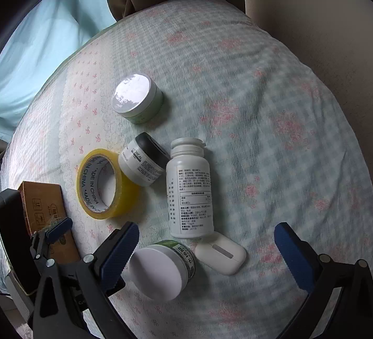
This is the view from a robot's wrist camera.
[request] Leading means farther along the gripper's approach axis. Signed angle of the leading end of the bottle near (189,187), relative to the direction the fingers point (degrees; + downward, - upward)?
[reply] -64
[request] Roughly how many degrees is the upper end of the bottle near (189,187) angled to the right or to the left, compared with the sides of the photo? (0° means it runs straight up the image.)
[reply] 3° to the left
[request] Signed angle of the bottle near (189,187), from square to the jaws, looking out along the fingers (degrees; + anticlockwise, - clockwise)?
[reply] 4
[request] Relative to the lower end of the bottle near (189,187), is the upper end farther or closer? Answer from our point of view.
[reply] farther
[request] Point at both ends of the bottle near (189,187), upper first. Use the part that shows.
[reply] (187,137) and (192,238)
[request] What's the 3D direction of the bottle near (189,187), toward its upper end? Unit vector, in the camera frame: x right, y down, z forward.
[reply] x=-0.04, y=-0.97, z=0.26
